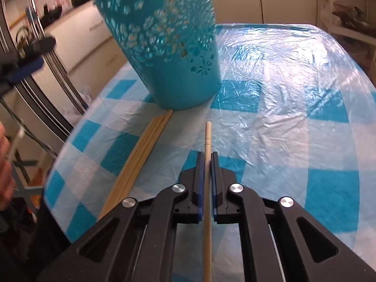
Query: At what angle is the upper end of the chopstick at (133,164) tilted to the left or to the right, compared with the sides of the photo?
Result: 29 degrees right
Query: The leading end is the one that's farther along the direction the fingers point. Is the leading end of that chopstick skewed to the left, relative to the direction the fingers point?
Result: no
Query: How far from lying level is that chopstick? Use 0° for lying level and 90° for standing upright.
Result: 1 degree
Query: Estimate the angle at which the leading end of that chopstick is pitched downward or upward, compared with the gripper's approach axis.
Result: 37 degrees up
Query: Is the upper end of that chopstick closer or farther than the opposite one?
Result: farther
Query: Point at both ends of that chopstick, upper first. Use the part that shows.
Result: (168,107) and (104,222)
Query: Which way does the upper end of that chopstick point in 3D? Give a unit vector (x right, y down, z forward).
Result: x=0.40, y=-0.82, z=0.42
